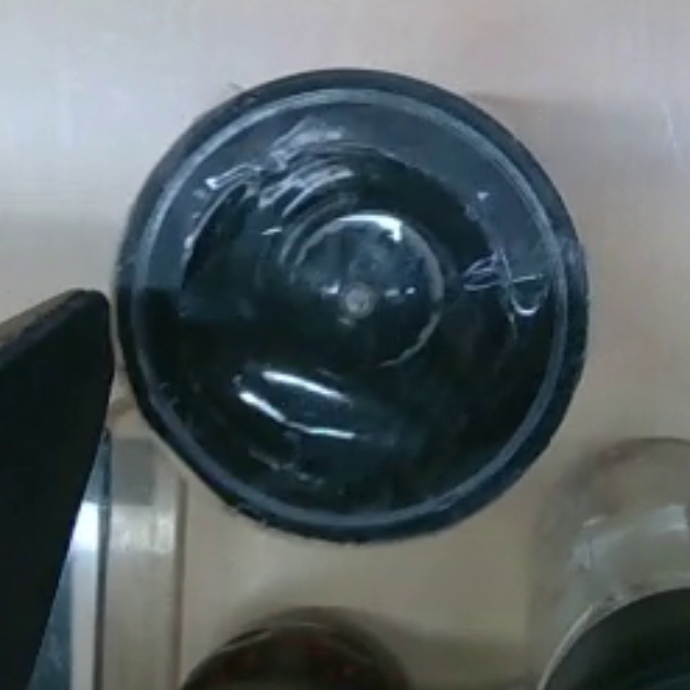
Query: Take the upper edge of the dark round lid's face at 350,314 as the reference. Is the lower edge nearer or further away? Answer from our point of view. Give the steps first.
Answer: Normal (right, down, forward): x=-0.15, y=0.22, z=-0.96
Result: Further away.
